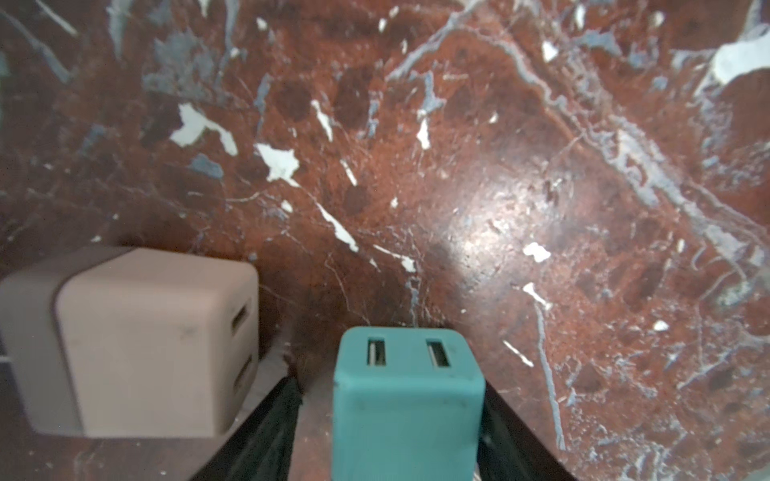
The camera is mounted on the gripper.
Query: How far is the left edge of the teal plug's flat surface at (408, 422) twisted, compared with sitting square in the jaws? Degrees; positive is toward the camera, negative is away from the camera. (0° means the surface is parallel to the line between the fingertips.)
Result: 2
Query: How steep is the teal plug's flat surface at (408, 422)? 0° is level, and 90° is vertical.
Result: 6 deg.
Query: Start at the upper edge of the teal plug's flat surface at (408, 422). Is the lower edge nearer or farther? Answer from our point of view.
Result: Farther.
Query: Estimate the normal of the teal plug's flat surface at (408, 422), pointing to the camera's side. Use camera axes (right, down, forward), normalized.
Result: (0.06, 0.19, -0.98)
